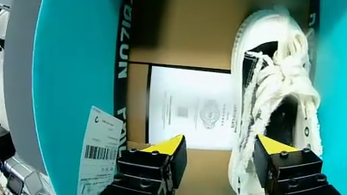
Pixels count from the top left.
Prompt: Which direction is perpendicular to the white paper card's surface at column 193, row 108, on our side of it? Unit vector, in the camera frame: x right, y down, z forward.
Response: x=-0.16, y=0.19, z=-0.97

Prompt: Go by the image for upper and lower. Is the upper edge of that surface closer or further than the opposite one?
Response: closer

